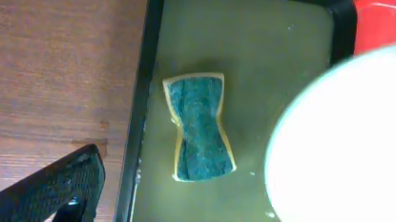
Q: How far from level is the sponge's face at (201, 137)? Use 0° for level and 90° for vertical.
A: 14°
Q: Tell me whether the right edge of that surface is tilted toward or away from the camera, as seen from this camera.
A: Toward the camera
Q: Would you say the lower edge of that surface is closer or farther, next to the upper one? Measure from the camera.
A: Farther
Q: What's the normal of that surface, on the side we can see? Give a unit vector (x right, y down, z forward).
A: [-0.23, 0.23, -0.95]
